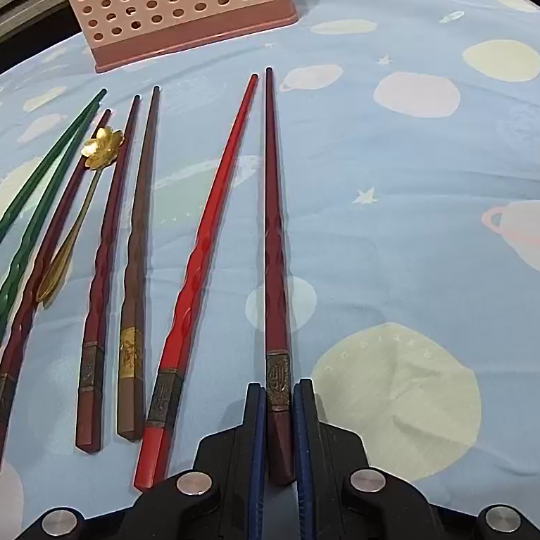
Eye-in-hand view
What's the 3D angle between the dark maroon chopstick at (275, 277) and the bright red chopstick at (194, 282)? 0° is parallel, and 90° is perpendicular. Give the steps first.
Ends: upper (270, 68); lower (282, 486)
Axis, lower to upper (right, down, forward): x=-0.01, y=-0.76, z=0.65
Other ends: upper (256, 74); lower (147, 493)
Other axis, lower to upper: x=0.11, y=-0.78, z=0.62
Result: 7 degrees
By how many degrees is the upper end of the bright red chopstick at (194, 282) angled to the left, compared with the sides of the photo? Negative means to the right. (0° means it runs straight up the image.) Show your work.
Ends: upper (256, 74); lower (147, 493)
Result: -15
